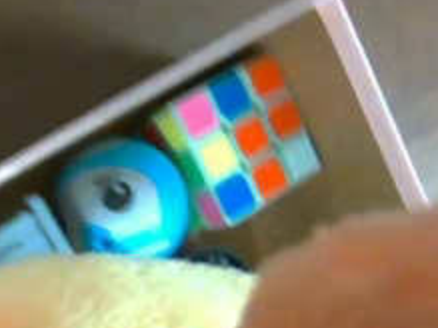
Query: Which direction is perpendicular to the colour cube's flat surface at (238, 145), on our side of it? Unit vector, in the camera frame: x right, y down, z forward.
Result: x=0.46, y=-0.13, z=-0.88
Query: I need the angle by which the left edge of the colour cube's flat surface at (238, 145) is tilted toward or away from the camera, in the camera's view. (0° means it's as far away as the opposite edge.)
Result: 30° toward
